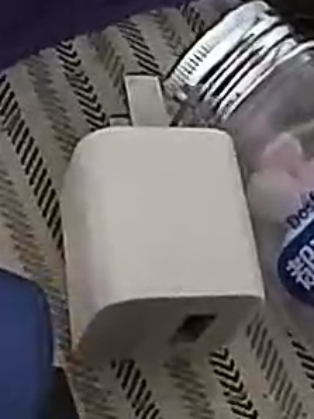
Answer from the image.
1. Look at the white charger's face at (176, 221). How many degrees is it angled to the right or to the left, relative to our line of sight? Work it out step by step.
Normal (right, down, forward): (0.29, -0.46, -0.84)
Result: to the right by 20°
